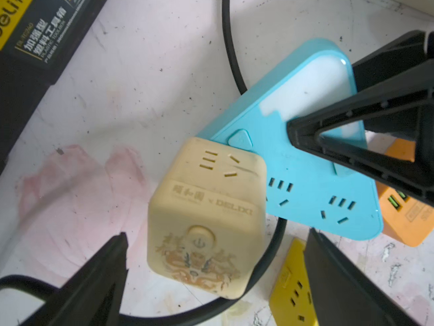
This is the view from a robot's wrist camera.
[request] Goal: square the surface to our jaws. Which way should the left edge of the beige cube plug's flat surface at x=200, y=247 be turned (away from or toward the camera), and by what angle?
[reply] Turn it 10 deg toward the camera.
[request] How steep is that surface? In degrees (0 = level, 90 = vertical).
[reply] 26 deg.
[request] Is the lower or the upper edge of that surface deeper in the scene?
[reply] Lower.
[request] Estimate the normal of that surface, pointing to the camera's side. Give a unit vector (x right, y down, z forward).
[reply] [-0.17, 0.46, -0.87]
